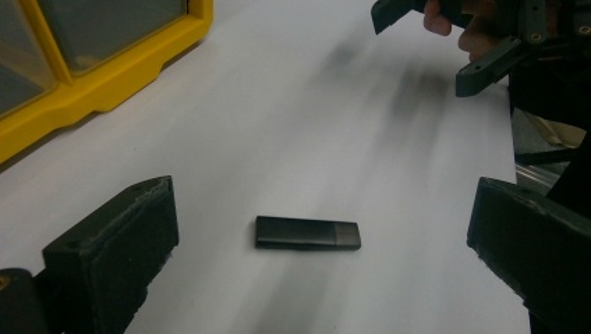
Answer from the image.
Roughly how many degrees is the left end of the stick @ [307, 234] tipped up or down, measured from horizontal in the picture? 3 deg up
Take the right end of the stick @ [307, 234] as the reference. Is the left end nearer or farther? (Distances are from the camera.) Nearer
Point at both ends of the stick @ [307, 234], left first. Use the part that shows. [255, 232] and [360, 237]
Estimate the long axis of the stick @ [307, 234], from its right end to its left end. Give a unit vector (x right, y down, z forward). x=-0.97, y=-0.09, z=-0.21
